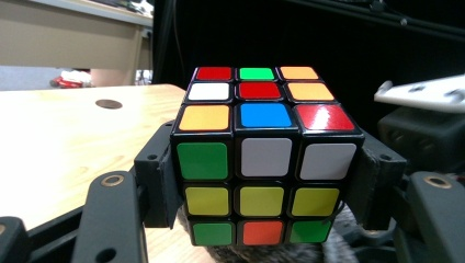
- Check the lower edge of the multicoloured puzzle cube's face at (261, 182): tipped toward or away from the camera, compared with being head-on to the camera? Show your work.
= Normal (right, down, forward): (0.00, 0.48, -0.87)
Result: away
